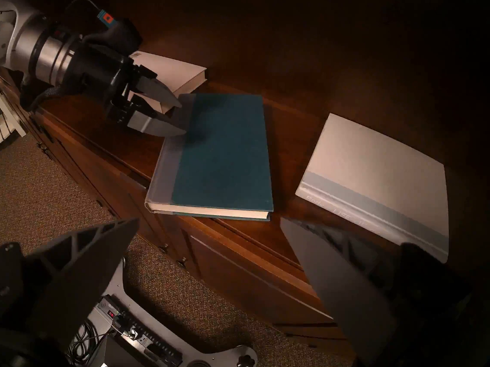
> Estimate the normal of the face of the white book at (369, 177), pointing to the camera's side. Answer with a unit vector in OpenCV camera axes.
x=0.10, y=-0.54, z=-0.83
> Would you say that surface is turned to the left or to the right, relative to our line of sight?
to the right
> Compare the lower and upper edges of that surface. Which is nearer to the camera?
the lower edge
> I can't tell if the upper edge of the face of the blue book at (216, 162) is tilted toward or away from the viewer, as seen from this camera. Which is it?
away from the viewer
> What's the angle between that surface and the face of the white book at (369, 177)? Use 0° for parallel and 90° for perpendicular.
1°
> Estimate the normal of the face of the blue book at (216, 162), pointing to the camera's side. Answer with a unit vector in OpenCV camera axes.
x=0.09, y=-0.55, z=-0.83
